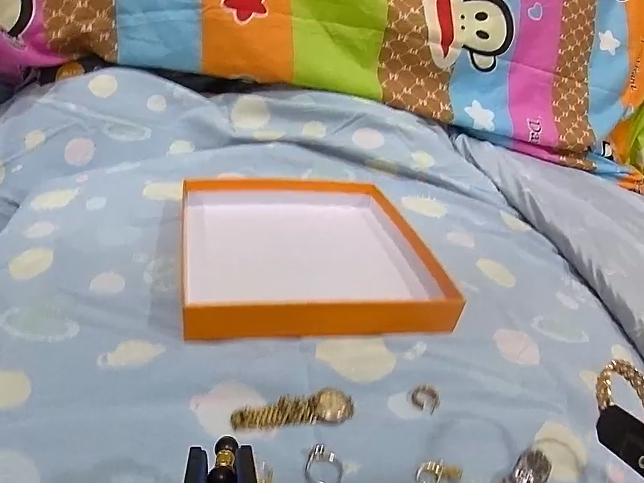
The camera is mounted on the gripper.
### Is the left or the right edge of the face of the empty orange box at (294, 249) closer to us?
Left.

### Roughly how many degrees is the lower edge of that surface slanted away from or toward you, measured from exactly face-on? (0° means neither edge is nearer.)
Toward by 57°.

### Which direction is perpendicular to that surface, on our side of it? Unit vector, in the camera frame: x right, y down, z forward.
x=0.16, y=-0.84, z=-0.51

